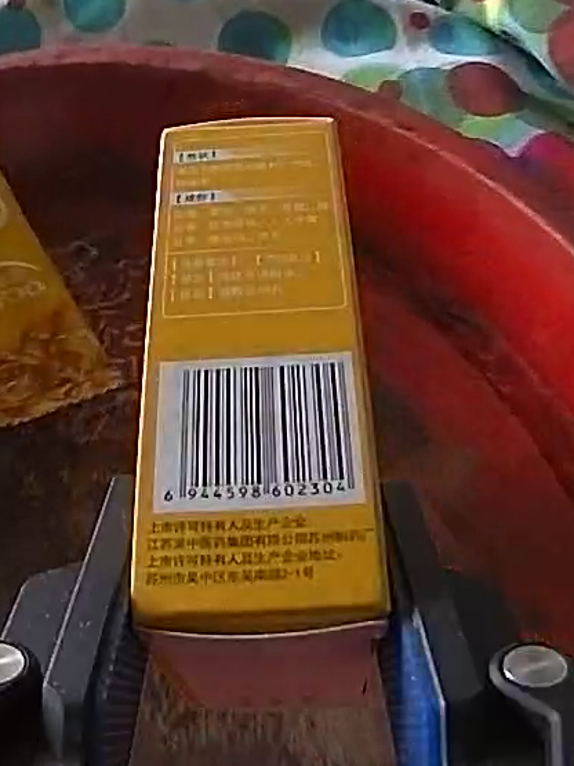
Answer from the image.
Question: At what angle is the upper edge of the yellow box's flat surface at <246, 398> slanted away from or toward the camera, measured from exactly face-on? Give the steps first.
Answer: Normal (right, down, forward): x=-0.05, y=-0.52, z=-0.85
Result: 31 degrees away from the camera.

